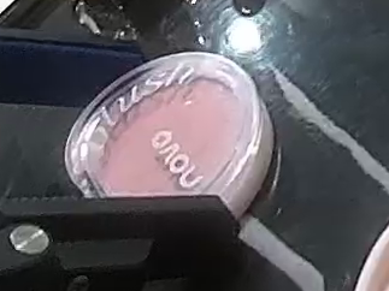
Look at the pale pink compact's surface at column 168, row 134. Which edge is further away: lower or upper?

Upper

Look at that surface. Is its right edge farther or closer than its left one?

Closer

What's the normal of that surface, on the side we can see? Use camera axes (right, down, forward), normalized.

[-0.39, -0.58, -0.72]

